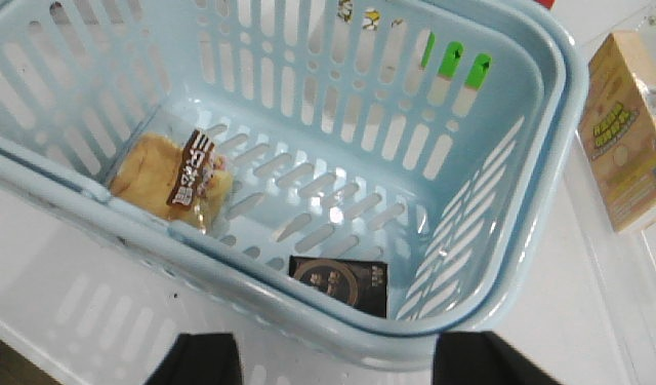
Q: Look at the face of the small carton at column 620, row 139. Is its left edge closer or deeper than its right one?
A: Deeper.
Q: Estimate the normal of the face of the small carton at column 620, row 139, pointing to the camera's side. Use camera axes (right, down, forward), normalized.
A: (-0.99, 0.02, -0.11)
